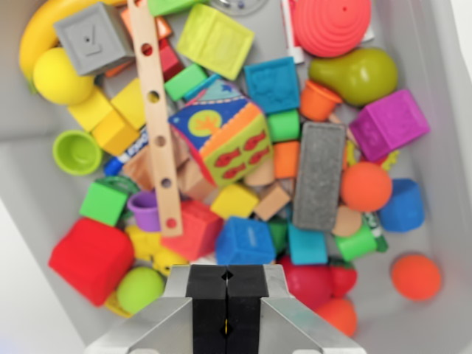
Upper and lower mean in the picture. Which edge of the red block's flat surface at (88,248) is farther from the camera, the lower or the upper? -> upper
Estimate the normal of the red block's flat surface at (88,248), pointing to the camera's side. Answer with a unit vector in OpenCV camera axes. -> (0.11, -0.47, -0.88)
